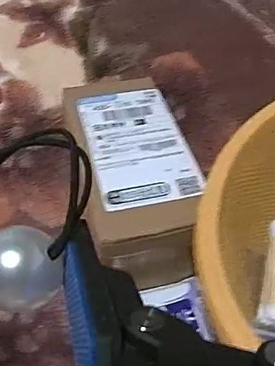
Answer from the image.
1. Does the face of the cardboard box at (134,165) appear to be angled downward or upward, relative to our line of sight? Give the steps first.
Normal (right, down, forward): (0.04, -0.68, -0.73)
Result: Up
